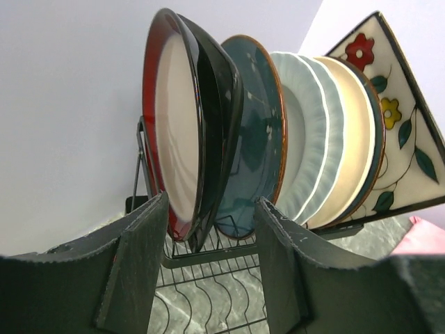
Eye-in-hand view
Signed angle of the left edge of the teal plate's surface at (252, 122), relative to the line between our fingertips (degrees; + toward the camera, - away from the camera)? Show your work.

Normal (right, down, forward): x=-0.89, y=0.03, z=-0.46
Line between the fingertips: x=1.00, y=0.01, z=0.00
Result: -62

